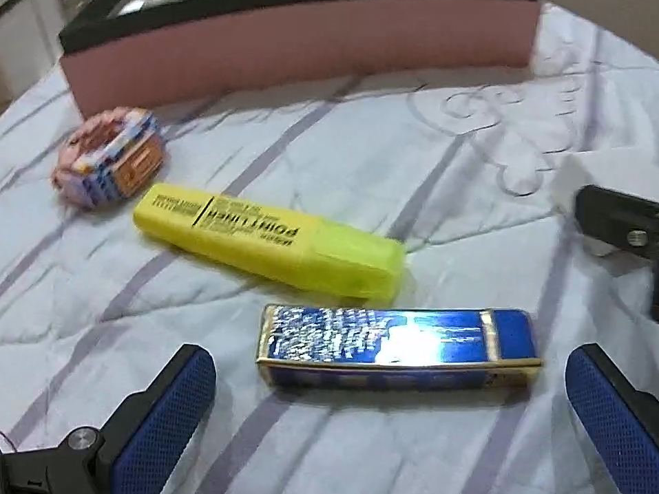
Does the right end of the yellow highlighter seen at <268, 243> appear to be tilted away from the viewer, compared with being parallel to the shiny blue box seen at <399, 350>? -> Nope
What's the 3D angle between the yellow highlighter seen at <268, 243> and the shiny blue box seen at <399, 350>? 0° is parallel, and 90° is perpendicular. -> 17°
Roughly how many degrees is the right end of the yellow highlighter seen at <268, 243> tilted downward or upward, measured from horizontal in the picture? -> 16° downward
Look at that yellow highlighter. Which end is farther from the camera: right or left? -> The left end
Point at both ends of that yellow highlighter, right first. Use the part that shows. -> <404, 281> and <135, 203>
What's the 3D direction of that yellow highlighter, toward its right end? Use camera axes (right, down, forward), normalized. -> (0.93, 0.25, -0.27)
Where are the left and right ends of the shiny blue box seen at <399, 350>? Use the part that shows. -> <256, 344> and <541, 345>
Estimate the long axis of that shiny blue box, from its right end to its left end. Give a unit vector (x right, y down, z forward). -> (-1.00, -0.03, 0.08)
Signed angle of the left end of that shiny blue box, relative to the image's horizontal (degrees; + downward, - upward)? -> 0
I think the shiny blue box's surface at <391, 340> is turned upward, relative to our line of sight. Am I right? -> Yep
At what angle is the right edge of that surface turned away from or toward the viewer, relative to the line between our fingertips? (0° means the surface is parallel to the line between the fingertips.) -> 3° away from the viewer
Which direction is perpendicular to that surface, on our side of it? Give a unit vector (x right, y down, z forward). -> (-0.04, -0.63, -0.77)
